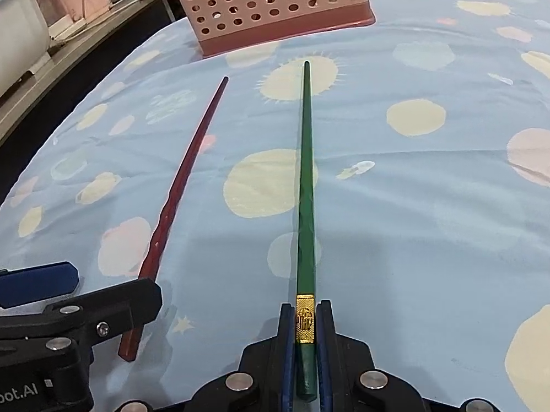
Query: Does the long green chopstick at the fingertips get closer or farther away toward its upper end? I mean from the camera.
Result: Farther away
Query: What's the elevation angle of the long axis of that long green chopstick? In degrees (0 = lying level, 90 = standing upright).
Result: 2 deg
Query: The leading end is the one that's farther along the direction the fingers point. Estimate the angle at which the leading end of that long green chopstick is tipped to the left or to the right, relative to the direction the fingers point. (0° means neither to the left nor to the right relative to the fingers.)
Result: 0 deg
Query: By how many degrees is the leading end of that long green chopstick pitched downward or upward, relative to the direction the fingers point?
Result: 37 deg up
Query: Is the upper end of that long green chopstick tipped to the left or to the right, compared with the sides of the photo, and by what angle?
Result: 0 deg
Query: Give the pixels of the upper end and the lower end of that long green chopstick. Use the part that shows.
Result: <306, 61> and <305, 401>
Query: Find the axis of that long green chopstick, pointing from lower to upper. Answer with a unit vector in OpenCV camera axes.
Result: (0.06, -0.74, 0.67)
